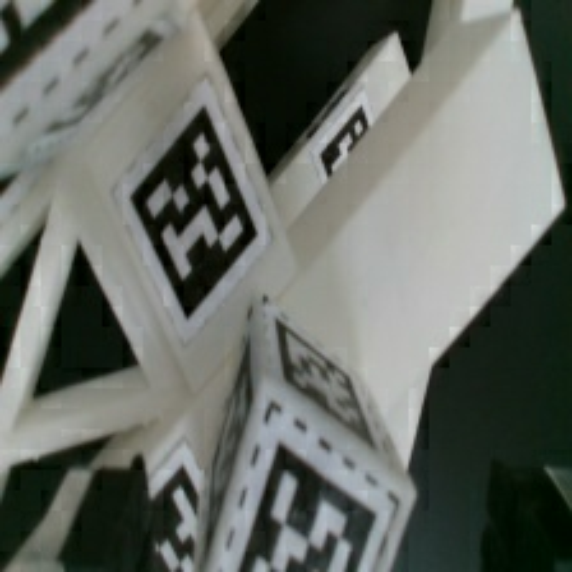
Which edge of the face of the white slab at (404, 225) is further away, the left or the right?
the right edge
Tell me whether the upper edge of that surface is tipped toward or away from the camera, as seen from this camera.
toward the camera
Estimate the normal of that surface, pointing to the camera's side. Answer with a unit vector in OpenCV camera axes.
(0.12, 0.26, -0.96)
